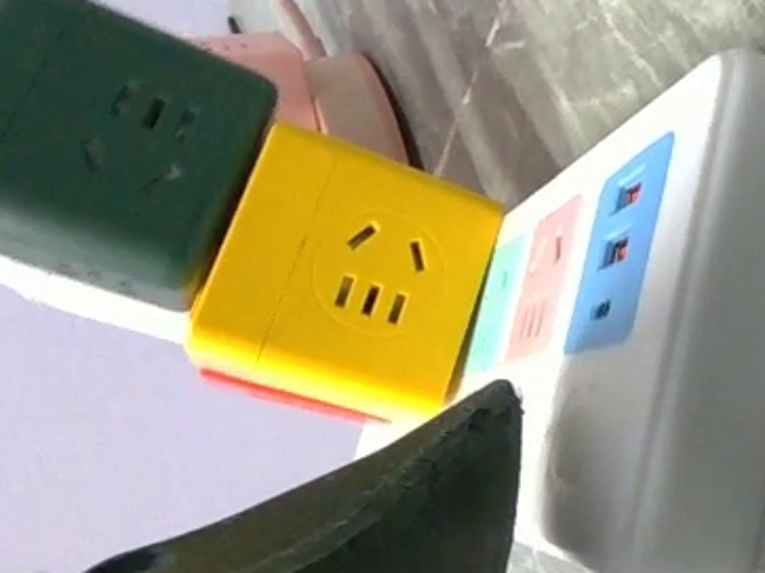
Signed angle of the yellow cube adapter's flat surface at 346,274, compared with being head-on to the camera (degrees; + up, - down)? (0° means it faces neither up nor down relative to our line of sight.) 8
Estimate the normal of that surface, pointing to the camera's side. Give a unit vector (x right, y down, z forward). x=0.12, y=-0.12, z=-0.98
